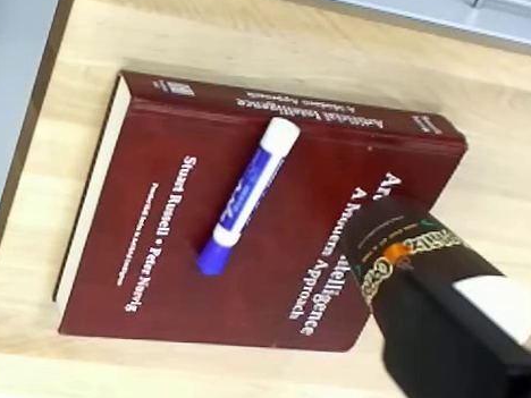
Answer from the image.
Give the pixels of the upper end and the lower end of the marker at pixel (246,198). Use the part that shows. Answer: (289,121) and (203,273)
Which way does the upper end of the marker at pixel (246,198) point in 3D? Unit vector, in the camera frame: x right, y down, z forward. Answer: [0.43, -0.78, -0.44]
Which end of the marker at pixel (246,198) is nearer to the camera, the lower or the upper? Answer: upper
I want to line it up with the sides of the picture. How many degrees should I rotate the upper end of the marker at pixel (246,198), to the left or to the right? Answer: turn it 29° left
